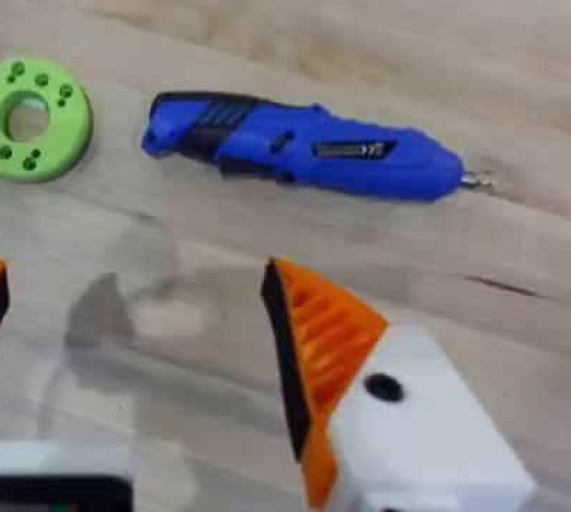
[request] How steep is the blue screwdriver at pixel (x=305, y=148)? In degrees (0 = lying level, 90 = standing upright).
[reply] 1 degree.
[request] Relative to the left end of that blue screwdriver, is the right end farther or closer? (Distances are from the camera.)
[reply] Farther.
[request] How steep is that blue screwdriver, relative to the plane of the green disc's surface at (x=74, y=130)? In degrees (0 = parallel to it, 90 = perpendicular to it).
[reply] 1 degree.
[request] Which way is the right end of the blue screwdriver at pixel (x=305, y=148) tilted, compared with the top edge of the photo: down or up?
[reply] Down.
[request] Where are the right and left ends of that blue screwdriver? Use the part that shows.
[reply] (x=492, y=186) and (x=147, y=115)
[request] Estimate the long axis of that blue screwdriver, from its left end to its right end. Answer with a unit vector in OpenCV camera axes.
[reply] (0.95, 0.22, 0.22)
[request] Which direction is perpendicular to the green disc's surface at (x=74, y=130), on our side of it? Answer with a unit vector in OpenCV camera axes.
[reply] (0.23, -0.05, -0.97)
